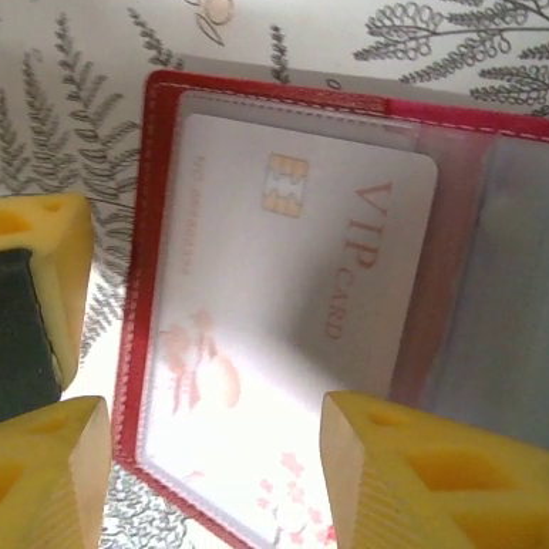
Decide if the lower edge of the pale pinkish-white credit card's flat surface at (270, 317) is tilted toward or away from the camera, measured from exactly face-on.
Away
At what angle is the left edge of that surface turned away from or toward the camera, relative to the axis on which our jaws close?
38° away
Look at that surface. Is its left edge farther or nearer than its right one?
Farther
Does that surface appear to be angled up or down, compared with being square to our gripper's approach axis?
Up
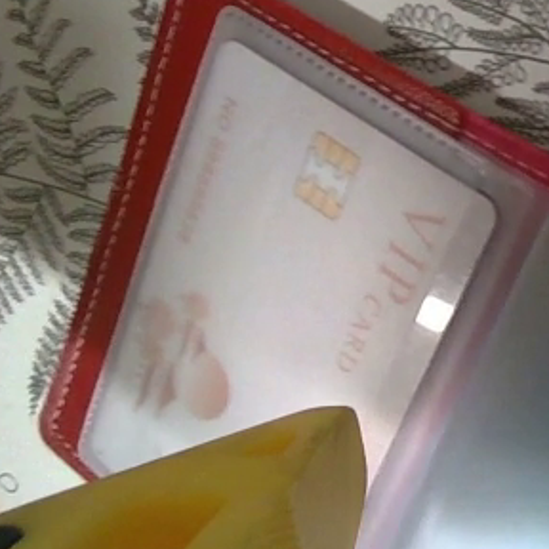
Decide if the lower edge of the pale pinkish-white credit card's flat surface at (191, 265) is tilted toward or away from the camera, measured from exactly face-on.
Away
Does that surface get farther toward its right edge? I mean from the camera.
No
